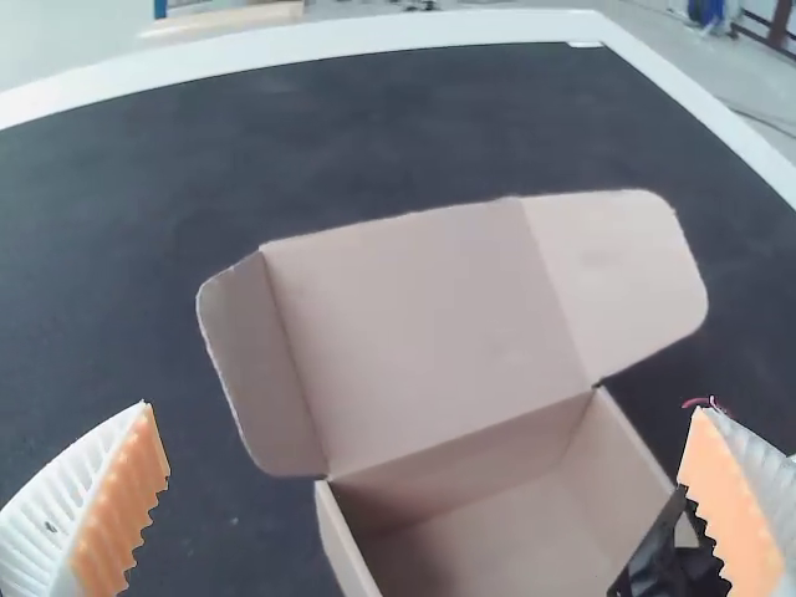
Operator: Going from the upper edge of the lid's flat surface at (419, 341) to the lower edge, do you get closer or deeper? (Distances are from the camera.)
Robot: Closer
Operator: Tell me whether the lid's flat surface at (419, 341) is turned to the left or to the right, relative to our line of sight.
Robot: Right
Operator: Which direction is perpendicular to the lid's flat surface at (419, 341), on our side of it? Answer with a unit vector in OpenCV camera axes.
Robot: (0.28, -0.30, -0.91)
